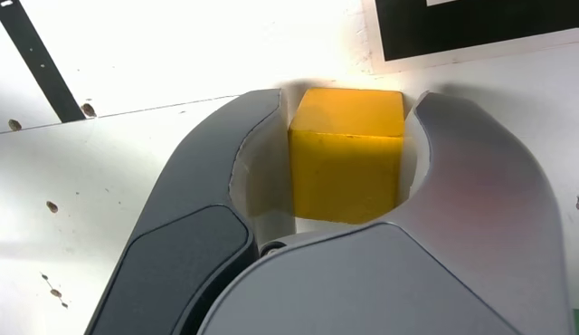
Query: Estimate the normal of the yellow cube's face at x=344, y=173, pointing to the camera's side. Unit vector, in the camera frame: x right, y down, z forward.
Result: [-0.24, 0.51, -0.83]
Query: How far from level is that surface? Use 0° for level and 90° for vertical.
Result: 4 degrees
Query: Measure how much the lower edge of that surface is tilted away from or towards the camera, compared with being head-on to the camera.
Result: 32 degrees away
